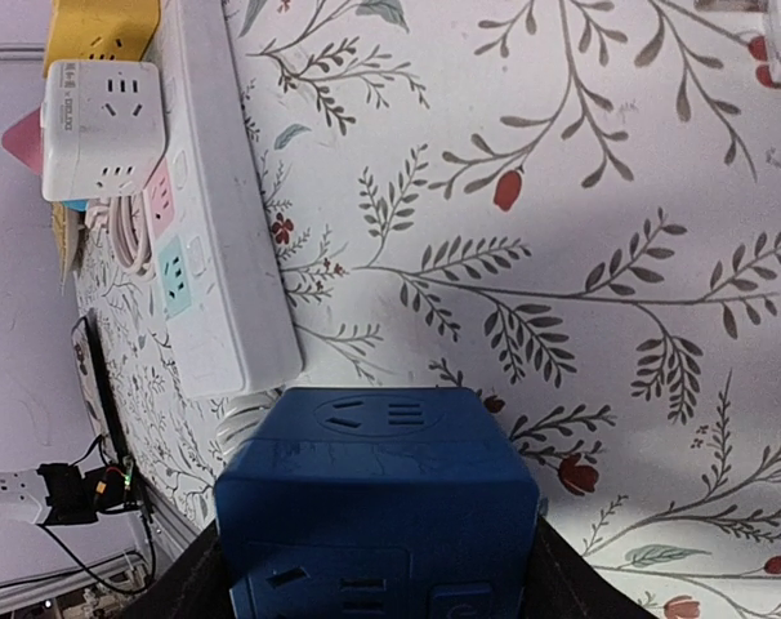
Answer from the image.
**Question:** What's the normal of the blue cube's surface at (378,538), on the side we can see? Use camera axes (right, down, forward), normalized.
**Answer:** (0.01, 0.06, -1.00)

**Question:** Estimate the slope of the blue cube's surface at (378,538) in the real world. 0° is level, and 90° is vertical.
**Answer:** 43 degrees

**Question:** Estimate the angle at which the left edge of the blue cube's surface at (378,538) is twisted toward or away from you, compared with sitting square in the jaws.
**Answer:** away from me by 2 degrees

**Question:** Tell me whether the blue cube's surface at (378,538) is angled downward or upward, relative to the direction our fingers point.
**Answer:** upward

